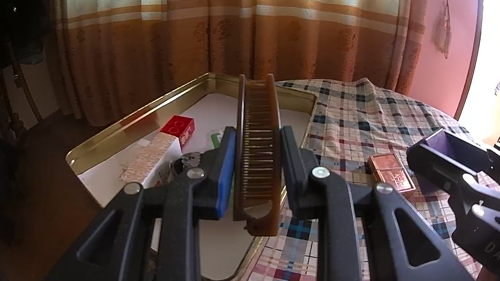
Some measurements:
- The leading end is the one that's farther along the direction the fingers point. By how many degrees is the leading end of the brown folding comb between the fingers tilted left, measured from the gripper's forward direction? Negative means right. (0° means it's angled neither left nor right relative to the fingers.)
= -1
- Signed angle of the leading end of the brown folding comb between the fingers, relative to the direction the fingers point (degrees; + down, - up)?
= -35
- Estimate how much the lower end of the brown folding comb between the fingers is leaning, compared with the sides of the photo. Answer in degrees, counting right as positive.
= 0
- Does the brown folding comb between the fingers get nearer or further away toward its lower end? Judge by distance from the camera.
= Nearer
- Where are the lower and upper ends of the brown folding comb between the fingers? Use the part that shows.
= x=257, y=236 and x=258, y=74
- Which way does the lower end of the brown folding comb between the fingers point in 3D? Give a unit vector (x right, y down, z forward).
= [-0.03, 0.92, -0.39]
